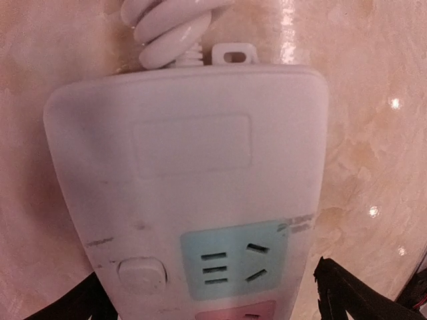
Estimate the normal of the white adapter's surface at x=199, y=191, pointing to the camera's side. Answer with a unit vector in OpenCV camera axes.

[0.13, 0.32, -0.94]

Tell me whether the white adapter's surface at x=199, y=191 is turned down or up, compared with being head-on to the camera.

Down

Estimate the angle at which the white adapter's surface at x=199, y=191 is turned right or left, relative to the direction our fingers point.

Right by 7°

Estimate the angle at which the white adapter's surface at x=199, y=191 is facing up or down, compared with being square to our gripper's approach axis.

Up by 7°

